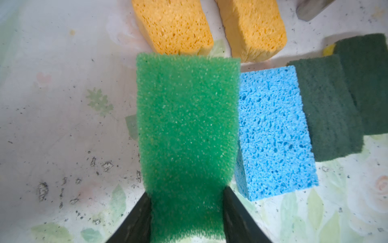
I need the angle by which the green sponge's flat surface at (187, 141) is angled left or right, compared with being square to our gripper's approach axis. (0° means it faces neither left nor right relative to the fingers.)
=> right by 9 degrees
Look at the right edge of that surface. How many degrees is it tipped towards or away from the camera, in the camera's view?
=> away from the camera by 8 degrees
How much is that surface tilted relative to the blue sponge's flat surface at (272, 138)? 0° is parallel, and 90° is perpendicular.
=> 5 degrees
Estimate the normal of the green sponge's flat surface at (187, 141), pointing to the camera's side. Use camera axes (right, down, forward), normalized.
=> x=0.19, y=0.00, z=-0.98
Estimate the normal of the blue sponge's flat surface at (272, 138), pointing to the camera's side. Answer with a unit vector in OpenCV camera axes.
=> x=0.12, y=-0.04, z=-0.99
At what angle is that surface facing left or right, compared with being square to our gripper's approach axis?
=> right by 5 degrees
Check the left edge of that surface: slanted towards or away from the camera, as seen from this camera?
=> towards the camera
